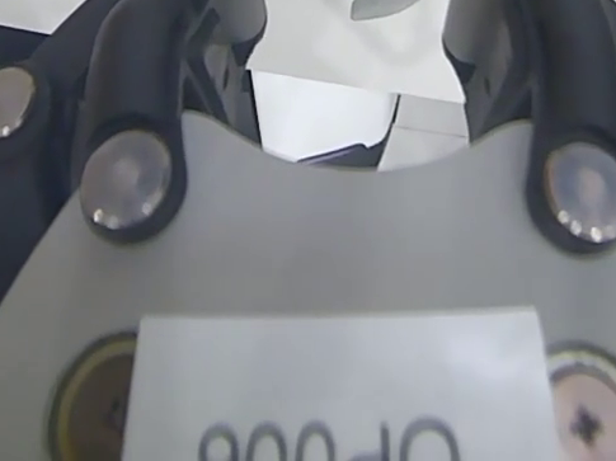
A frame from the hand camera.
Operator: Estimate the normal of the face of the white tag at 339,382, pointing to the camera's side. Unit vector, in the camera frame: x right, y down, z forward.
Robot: [-0.05, -0.35, -0.94]
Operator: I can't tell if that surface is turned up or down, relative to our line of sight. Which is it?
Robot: Up
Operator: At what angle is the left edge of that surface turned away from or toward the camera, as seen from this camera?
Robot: 1° away
